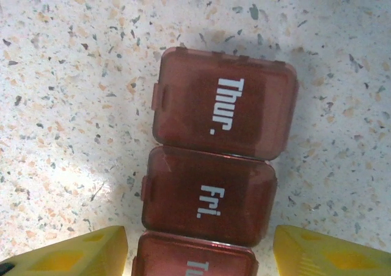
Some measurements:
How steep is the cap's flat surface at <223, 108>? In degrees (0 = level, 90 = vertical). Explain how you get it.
Normal (right, down, forward): [-0.05, 0.15, -0.99]
Up: [-0.06, 0.11, -0.99]
Result: 2 degrees
